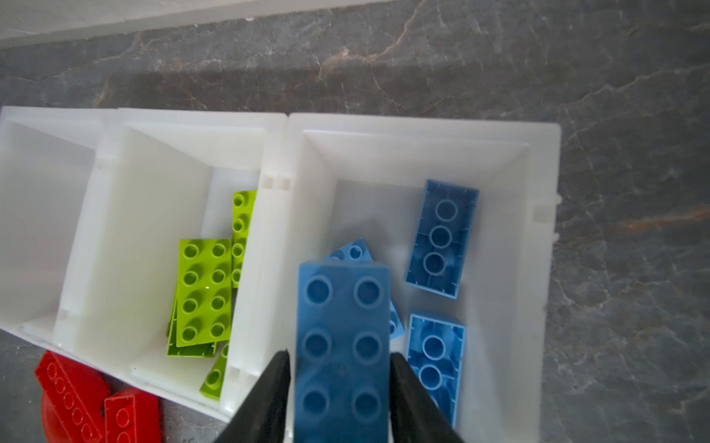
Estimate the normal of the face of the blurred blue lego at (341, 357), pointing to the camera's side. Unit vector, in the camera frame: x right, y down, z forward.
x=0.04, y=-0.08, z=-1.00
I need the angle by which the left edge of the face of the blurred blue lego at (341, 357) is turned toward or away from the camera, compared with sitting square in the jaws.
2° away
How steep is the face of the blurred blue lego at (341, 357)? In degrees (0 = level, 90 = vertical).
13°
